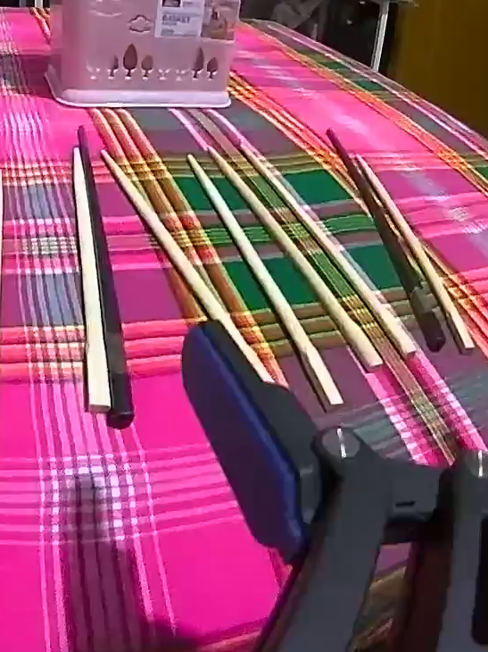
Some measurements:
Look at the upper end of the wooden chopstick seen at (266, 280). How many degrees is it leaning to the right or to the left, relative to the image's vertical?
To the left by 31°.
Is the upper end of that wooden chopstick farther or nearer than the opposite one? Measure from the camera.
Farther.
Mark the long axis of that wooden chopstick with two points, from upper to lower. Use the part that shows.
(187, 156) and (336, 407)
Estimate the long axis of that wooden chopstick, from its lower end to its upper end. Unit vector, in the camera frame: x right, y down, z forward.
(-0.36, -0.69, 0.63)
